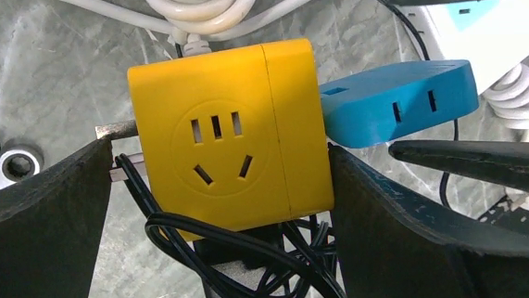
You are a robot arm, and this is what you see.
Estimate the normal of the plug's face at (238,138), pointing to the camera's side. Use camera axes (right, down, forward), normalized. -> [0.15, 0.20, -0.97]
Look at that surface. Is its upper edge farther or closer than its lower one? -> closer
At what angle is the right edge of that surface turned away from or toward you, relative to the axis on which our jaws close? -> away from me by 5 degrees
